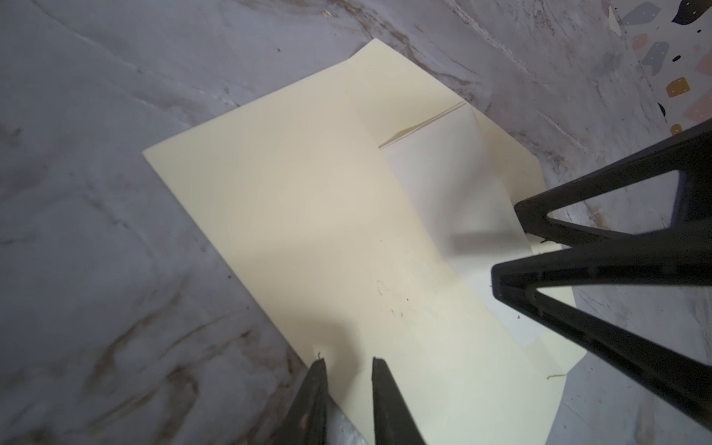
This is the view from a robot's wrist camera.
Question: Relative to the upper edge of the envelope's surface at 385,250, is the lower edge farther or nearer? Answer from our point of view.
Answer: nearer

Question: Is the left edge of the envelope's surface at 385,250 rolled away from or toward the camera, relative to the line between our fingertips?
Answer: toward

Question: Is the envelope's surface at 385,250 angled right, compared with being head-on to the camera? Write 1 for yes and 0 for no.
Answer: 1

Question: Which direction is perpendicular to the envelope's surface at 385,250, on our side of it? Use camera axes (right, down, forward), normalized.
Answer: x=0.39, y=-0.25, z=-0.89

